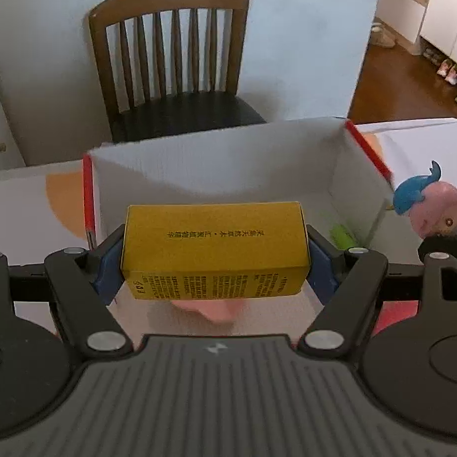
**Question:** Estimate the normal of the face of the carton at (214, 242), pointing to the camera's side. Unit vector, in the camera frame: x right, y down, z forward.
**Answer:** (0.05, -0.50, -0.86)

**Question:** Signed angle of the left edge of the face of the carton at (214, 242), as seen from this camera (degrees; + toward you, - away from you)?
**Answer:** 1

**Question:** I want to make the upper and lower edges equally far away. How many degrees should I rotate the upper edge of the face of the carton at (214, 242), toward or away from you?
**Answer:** Turn it 28° toward me

